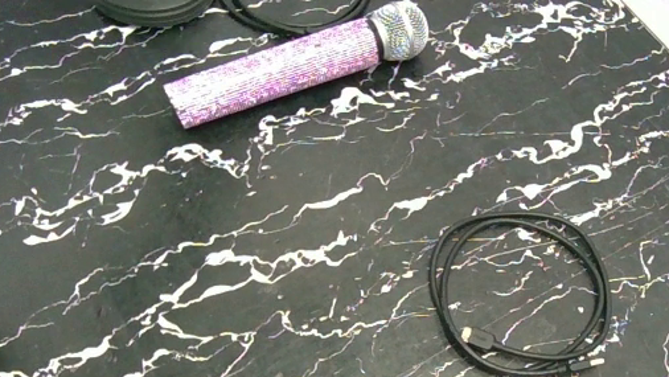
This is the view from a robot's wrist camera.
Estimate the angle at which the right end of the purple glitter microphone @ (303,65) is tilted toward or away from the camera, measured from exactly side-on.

away by 12 deg

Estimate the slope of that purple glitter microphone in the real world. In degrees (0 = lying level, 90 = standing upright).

3 deg

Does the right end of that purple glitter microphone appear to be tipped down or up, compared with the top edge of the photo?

up

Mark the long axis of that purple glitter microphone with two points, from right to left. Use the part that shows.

(427,25) and (173,107)

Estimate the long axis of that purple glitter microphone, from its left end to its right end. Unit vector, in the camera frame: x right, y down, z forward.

(0.91, -0.38, 0.17)

